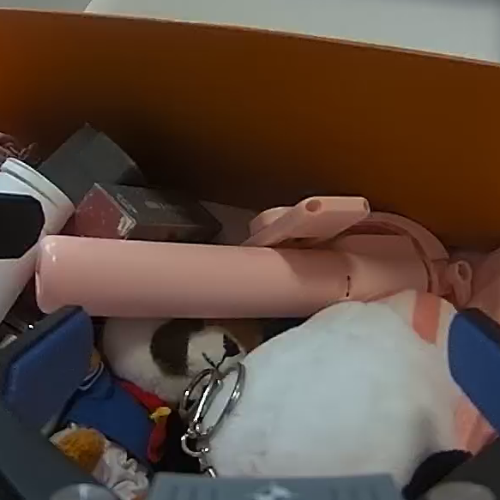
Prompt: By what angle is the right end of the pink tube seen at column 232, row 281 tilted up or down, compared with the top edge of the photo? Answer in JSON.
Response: {"direction": "none", "degrees": 0}

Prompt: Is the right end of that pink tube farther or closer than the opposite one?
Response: farther

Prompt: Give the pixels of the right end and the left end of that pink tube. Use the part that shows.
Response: column 428, row 277 and column 37, row 278

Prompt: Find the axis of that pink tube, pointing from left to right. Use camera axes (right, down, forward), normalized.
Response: x=0.93, y=0.01, z=0.38

